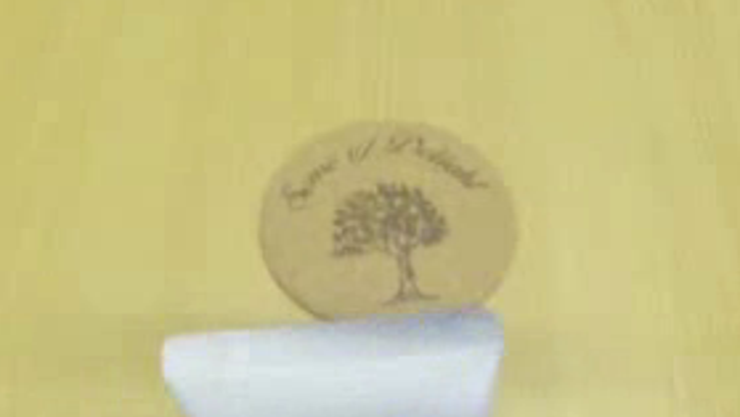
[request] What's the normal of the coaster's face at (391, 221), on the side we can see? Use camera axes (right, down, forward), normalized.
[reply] [0.01, -0.58, -0.81]
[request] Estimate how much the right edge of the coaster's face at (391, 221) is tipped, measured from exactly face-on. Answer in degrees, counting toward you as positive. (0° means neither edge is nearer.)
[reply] -2
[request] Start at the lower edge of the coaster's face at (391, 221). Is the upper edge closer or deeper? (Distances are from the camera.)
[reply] Deeper.
